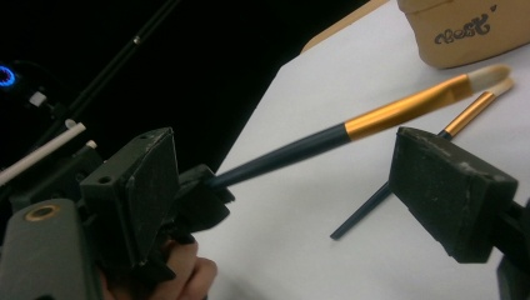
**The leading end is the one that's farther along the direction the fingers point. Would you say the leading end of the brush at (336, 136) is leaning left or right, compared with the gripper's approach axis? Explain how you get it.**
Ends: left (206, 186); right (509, 68)
Axis, right to left (right, down, forward): [-0.78, 0.33, 0.54]
Fingers: [-0.01, -0.31, 0.95]
Result: Left.

